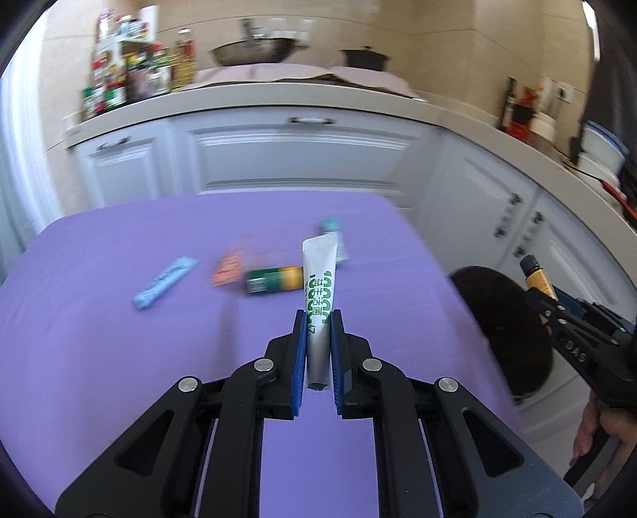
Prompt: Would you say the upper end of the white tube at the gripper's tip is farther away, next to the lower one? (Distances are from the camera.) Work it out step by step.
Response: Ends: upper x=320, y=233; lower x=318, y=390
Axis, lower to upper (right, down, forward): (0.01, -0.79, 0.61)
Result: yes

